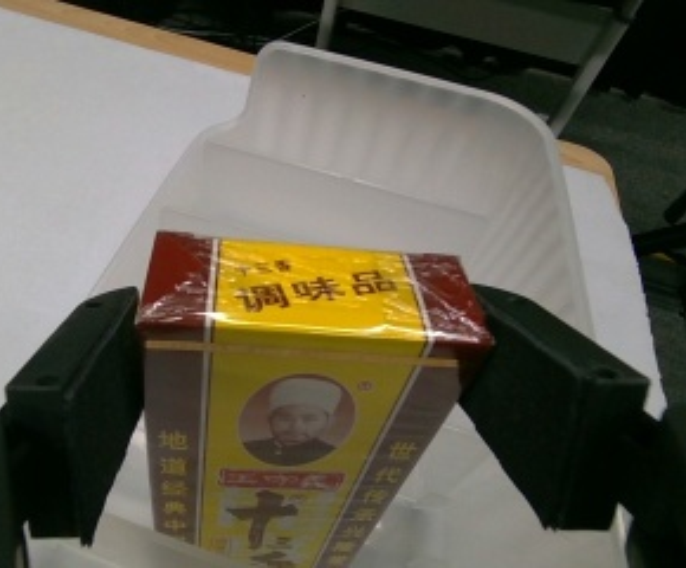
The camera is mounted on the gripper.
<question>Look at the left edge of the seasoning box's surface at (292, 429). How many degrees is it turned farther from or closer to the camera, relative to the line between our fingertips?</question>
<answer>Closer by 1 deg</answer>
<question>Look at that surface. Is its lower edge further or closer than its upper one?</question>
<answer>Further</answer>
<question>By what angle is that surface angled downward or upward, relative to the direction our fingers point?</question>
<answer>Down by 22 deg</answer>
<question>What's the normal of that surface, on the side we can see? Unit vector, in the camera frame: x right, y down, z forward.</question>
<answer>x=0.14, y=0.64, z=-0.76</answer>
